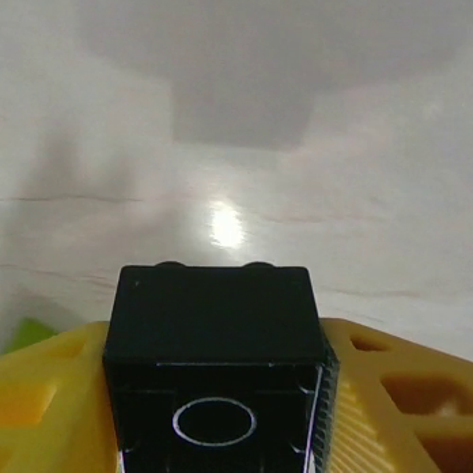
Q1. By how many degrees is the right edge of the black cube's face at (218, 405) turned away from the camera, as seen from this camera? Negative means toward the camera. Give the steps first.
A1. Normal (right, down, forward): x=0.04, y=0.65, z=-0.76
Result: 1

